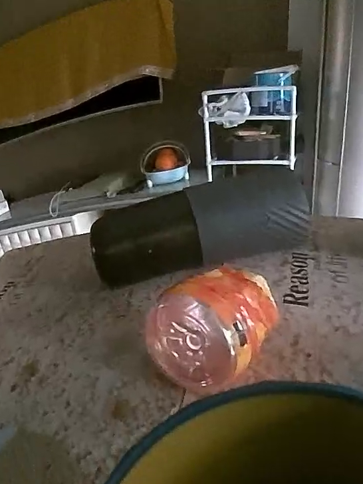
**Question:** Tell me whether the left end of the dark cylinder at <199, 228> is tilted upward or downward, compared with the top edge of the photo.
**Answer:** Down

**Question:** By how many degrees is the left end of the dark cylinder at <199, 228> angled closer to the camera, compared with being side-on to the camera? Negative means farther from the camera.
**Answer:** 3

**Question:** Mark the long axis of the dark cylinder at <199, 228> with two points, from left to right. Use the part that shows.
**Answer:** <93, 263> and <308, 204>

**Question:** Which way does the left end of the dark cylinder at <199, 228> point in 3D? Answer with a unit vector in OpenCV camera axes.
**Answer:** x=-0.96, y=0.27, z=-0.01

